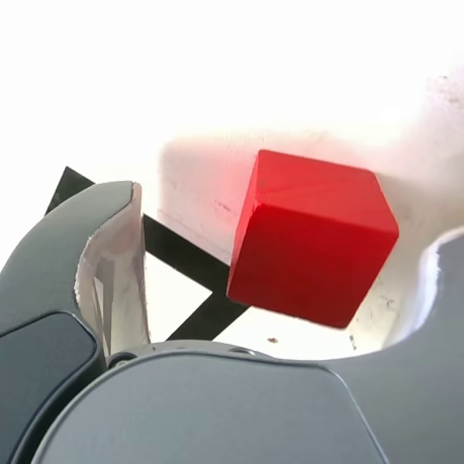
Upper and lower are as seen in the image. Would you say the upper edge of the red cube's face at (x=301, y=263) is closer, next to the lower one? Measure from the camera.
Yes.

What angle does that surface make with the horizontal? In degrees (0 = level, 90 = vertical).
1 degree.

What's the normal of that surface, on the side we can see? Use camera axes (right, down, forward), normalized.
(-0.07, 0.54, -0.84)

